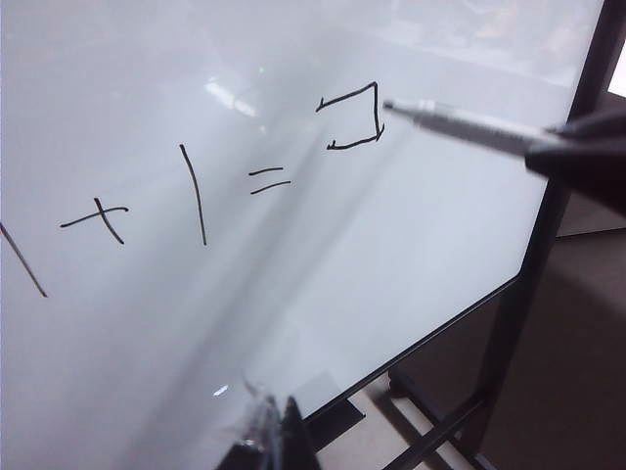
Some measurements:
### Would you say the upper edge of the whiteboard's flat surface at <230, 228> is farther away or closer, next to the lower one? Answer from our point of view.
closer

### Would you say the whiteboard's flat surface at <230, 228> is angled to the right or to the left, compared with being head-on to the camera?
to the right

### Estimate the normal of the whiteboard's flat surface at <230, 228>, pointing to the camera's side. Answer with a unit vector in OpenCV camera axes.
x=0.56, y=0.48, z=-0.67

